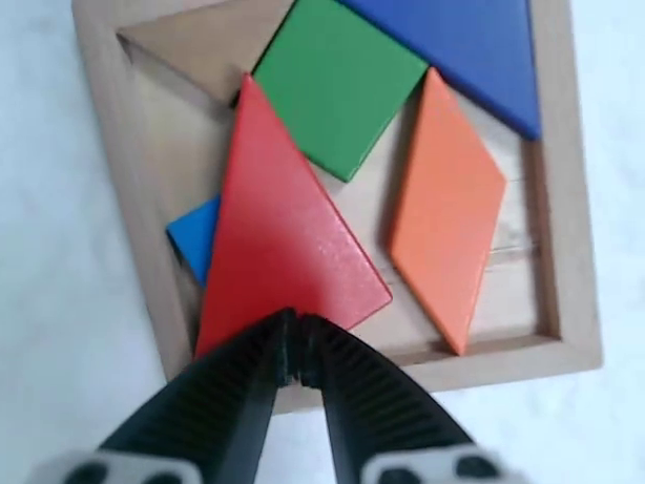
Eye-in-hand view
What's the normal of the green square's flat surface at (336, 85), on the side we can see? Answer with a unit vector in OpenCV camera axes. [-0.05, 0.12, -0.99]
